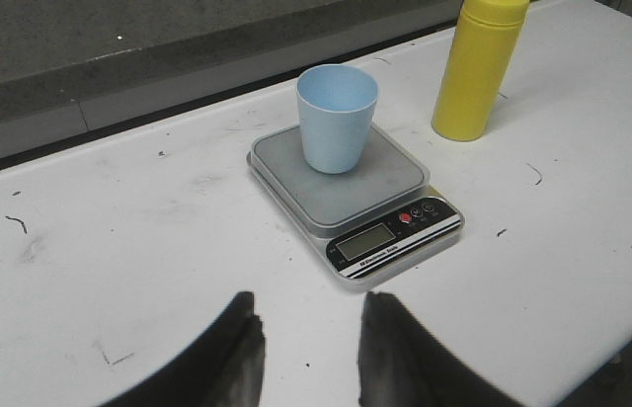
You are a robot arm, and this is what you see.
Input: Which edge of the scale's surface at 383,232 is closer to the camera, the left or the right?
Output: Left
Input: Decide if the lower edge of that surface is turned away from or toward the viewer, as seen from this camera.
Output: Toward
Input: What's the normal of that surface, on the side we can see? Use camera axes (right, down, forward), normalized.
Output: x=0.12, y=-0.63, z=-0.77
